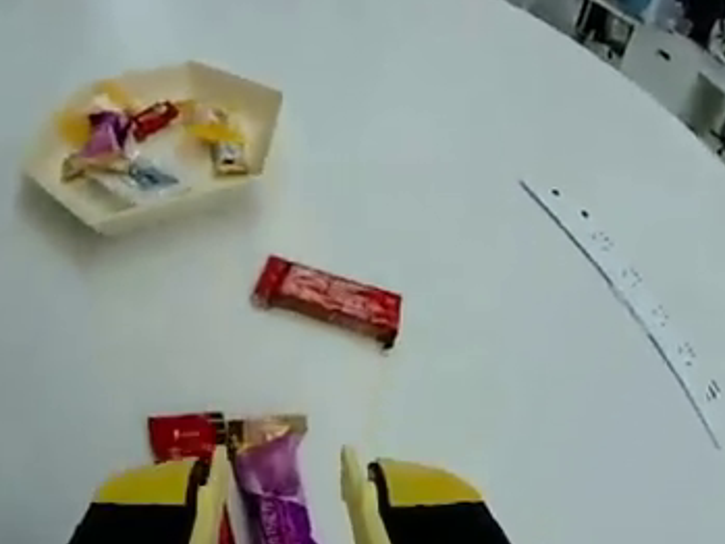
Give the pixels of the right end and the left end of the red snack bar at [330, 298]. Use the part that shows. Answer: [401, 321] and [259, 275]
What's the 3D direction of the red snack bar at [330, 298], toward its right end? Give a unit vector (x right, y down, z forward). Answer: x=0.95, y=0.30, z=-0.06
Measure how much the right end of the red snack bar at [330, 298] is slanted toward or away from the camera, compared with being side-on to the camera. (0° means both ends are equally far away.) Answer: 7 degrees toward the camera
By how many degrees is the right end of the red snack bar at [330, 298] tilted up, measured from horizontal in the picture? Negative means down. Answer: -18
